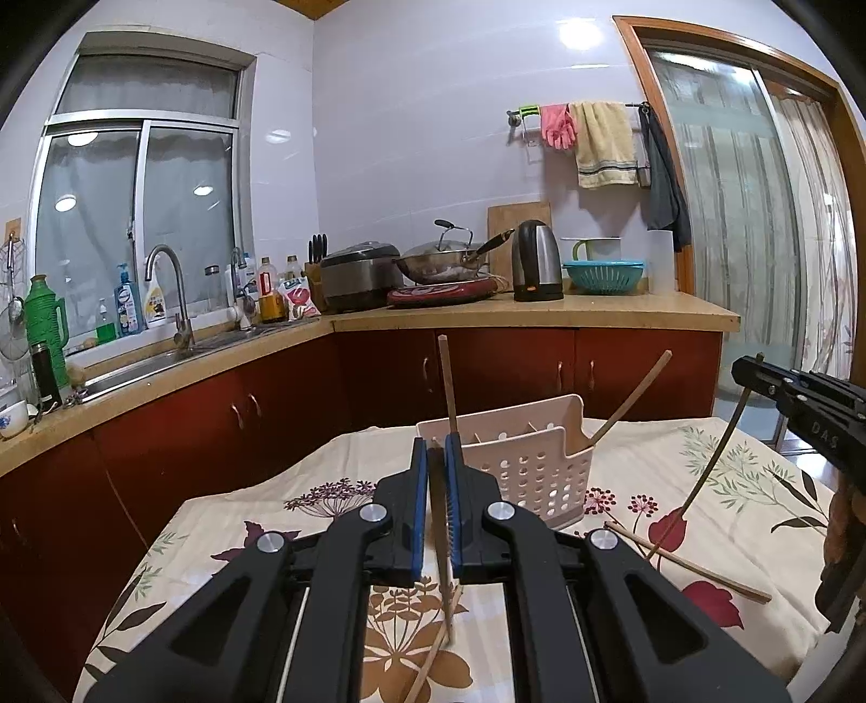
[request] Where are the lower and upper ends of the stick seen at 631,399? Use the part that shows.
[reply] 588,445 and 671,351
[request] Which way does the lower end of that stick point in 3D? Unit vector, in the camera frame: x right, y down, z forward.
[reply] [-0.41, 0.77, 0.50]
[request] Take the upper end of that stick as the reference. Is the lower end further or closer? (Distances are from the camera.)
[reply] further
